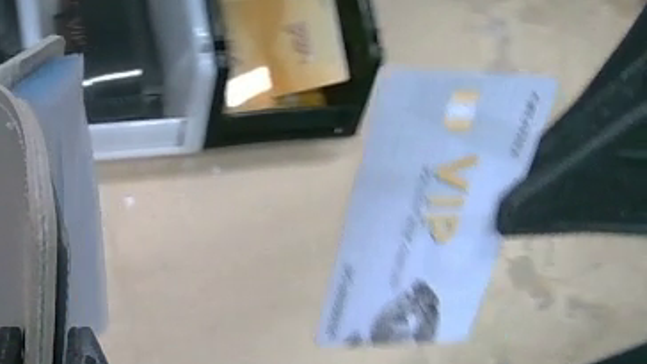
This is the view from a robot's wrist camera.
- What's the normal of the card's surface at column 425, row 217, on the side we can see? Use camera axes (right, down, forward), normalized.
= (0.47, 0.32, -0.82)
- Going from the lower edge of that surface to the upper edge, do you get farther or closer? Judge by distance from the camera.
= closer
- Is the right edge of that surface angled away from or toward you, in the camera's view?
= away
